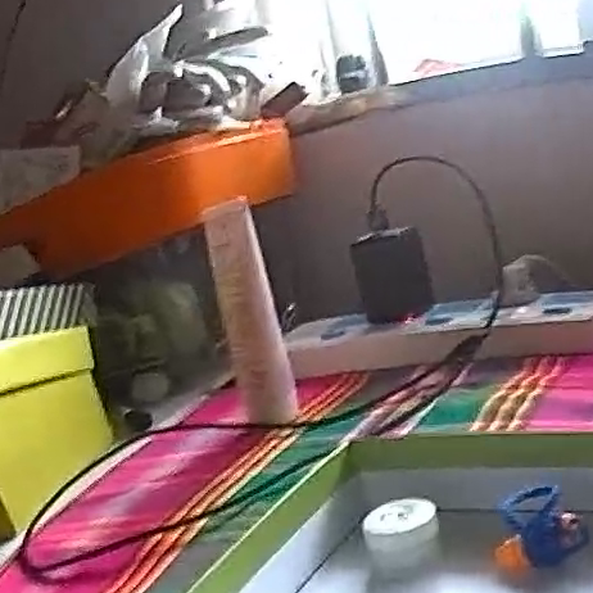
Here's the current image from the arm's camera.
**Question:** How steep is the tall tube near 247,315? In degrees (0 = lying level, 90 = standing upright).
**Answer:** 85 degrees

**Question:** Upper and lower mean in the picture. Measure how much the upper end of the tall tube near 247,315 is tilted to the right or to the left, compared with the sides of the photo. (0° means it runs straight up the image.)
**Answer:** To the left by 12 degrees

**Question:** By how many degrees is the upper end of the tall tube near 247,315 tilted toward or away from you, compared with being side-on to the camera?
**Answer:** Toward me by 5 degrees

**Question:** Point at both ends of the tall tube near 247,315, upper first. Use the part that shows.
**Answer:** 224,201 and 274,429

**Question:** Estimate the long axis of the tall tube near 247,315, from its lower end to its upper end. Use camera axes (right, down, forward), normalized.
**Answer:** [-0.22, -0.97, -0.08]

